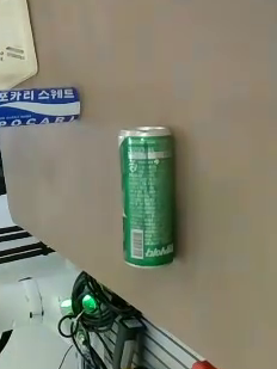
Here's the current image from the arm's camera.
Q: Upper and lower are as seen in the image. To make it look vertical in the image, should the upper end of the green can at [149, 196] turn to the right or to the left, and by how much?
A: Turn it to the right by 1°
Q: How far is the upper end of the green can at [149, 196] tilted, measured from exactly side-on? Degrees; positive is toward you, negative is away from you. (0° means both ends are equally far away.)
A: 11
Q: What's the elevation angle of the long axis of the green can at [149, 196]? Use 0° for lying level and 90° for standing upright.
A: 0°
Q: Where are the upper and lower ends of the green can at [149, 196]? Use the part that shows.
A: [146, 127] and [149, 266]
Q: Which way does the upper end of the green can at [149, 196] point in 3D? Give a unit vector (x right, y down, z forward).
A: [-0.03, -0.99, -0.16]
